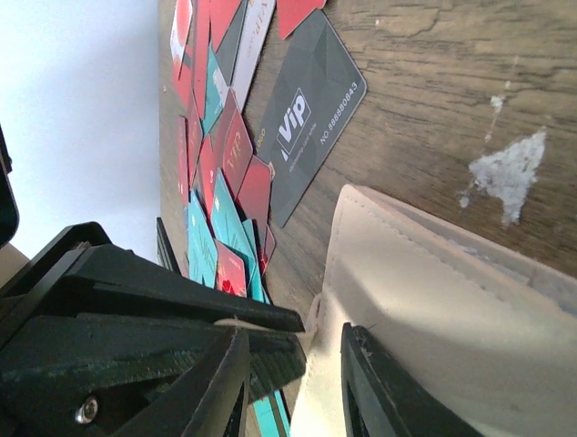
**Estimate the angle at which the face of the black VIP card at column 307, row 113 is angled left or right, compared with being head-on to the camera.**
left by 60°

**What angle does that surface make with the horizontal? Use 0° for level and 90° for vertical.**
0°

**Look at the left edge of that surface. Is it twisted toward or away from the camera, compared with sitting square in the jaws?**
away

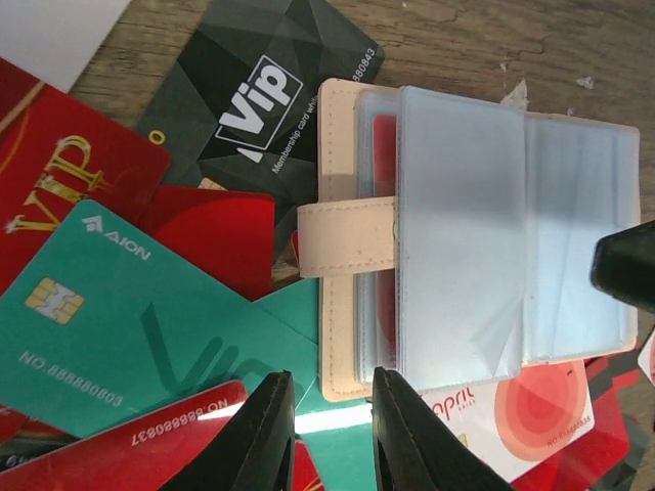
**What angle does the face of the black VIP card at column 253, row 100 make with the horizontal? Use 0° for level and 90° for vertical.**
1°

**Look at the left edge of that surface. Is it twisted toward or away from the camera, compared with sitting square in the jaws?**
toward

